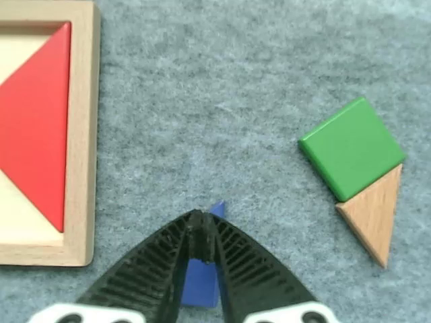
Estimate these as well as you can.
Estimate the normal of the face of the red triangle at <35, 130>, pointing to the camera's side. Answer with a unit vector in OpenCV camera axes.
(-0.01, -0.02, -1.00)
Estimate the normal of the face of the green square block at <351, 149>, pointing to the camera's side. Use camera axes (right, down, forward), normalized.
(-0.01, -0.03, -1.00)
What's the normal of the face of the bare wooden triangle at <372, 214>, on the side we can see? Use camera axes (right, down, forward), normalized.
(0.01, -0.03, -1.00)
